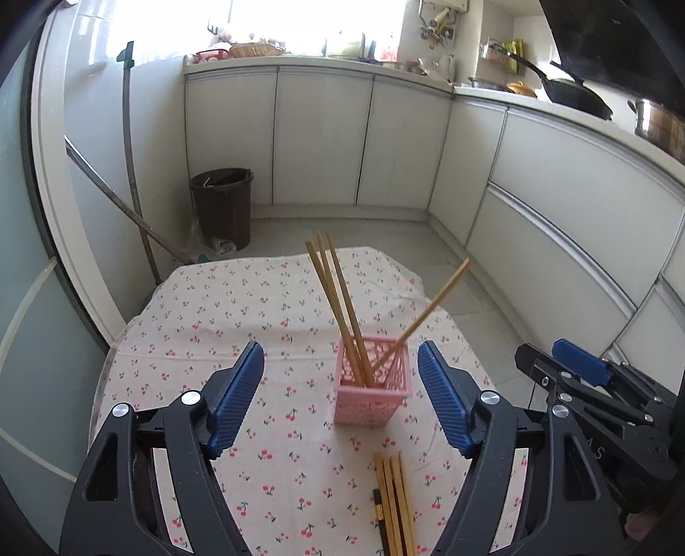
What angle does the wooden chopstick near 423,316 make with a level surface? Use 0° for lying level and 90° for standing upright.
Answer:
53 deg
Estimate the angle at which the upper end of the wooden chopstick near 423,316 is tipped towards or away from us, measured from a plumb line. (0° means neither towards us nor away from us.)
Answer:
33 deg away
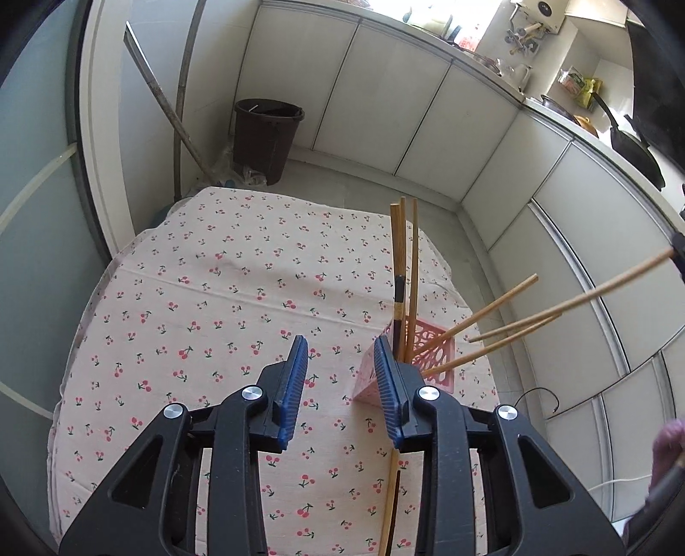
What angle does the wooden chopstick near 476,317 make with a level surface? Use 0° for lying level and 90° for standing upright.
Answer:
54 deg
